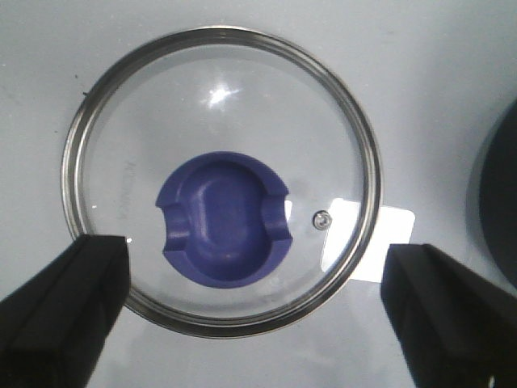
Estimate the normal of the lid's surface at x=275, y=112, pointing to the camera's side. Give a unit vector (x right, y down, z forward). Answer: [0.05, 0.26, -0.96]
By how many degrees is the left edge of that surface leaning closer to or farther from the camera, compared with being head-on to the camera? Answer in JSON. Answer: {"direction": "closer", "degrees": 6}
